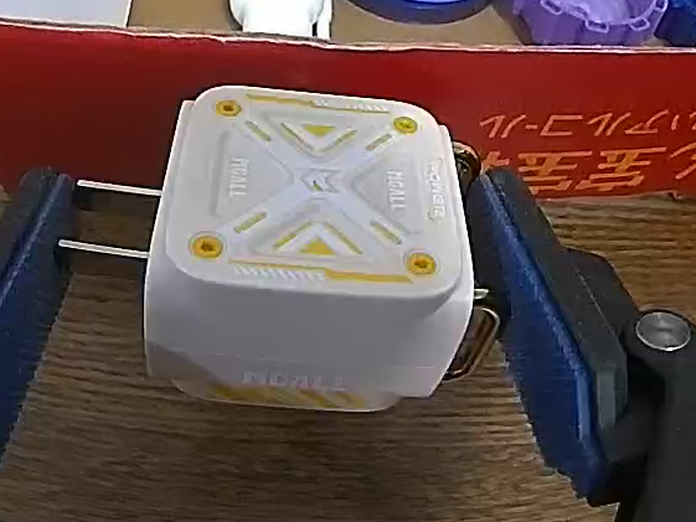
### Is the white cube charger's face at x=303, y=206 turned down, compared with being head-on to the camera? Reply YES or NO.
NO

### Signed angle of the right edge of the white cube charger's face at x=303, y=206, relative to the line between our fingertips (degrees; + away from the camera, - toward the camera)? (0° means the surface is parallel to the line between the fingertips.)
4

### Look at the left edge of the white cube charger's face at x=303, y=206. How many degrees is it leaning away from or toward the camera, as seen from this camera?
Toward the camera by 8°.

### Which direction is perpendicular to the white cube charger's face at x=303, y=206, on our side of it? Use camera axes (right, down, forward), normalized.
x=0.15, y=-0.57, z=-0.81

